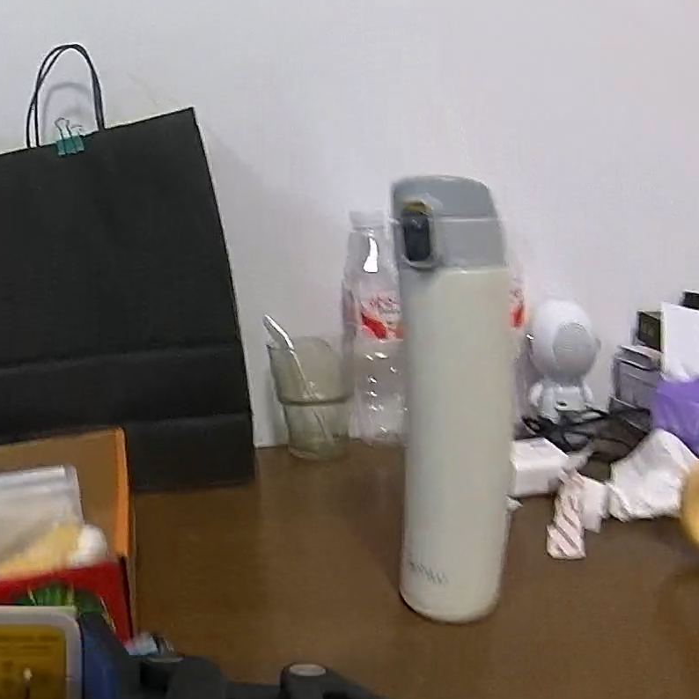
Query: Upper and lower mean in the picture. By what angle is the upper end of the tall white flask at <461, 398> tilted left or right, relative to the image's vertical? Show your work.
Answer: Ends: upper <439, 175>; lower <448, 621>
Result: 1 degree left.
